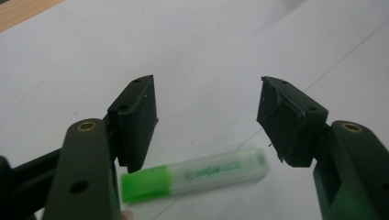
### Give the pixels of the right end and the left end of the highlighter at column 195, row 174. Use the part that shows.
column 266, row 159 and column 121, row 190

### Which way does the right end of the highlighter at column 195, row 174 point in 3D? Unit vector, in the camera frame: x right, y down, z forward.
[0.97, -0.15, 0.16]

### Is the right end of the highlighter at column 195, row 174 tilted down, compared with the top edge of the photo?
no

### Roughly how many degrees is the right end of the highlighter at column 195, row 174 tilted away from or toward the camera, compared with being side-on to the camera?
away by 7 degrees

